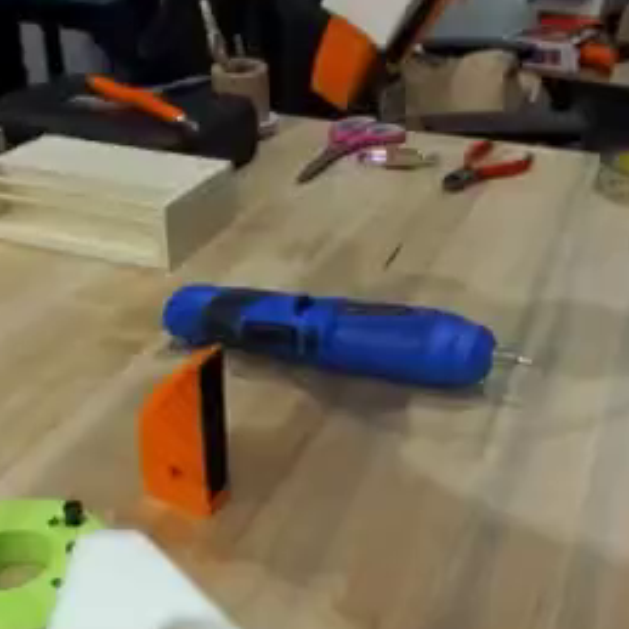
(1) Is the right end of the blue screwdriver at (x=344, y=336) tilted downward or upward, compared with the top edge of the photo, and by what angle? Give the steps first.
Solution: Ends: right (x=527, y=365); left (x=164, y=308)
Result: 9 degrees downward
